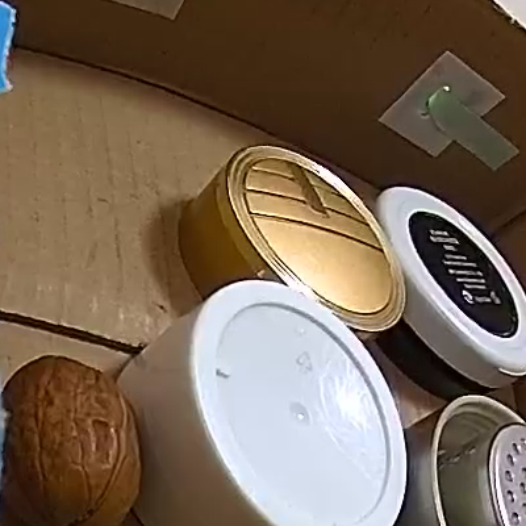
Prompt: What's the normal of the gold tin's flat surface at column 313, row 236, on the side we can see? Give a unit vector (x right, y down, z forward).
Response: (0.56, -0.53, -0.64)

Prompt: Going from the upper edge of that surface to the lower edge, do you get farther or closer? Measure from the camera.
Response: closer

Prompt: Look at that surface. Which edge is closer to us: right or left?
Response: left

